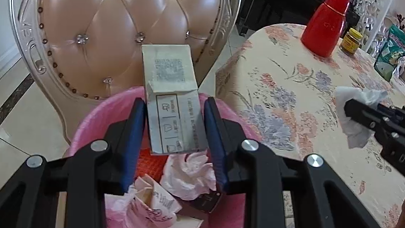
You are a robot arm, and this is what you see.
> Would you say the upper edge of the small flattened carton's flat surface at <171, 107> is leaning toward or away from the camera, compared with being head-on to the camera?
away
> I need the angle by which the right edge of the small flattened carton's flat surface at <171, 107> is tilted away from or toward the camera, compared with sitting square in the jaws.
6° away
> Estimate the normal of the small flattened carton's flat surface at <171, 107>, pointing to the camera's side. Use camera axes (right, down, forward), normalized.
(0.24, -0.30, -0.93)
